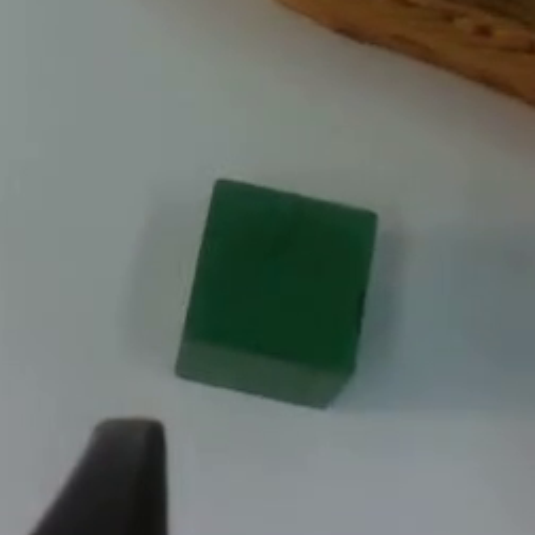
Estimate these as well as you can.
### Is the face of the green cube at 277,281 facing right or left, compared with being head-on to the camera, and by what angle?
Right by 4°.

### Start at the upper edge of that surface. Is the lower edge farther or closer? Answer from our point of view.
Closer.

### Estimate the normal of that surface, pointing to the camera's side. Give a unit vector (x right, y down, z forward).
x=0.06, y=-0.33, z=-0.94

